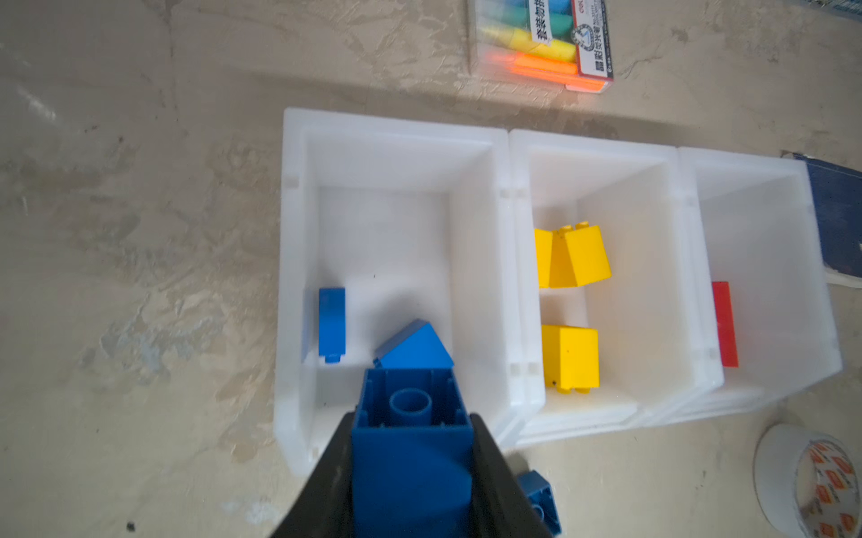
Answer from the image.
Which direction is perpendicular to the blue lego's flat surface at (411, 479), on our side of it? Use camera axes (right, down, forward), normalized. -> (0.14, -0.10, -0.99)
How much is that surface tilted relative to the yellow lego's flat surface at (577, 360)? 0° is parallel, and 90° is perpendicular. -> 7 degrees
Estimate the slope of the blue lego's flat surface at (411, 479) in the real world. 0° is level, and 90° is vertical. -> 7 degrees
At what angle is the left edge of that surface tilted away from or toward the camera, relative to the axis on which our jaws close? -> 5 degrees toward
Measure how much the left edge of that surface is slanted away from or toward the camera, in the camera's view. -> 5 degrees toward
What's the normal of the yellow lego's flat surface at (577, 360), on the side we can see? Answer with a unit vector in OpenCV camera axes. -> (0.25, -0.08, -0.97)
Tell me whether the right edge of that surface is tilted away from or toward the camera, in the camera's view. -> away
